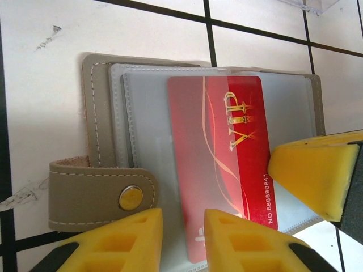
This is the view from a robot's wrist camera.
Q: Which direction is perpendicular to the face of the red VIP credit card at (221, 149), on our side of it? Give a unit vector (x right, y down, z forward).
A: x=0.42, y=-0.05, z=-0.91
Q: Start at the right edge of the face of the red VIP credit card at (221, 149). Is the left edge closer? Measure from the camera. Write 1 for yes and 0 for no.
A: 1
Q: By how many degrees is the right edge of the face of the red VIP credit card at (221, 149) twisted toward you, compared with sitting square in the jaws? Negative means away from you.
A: -25
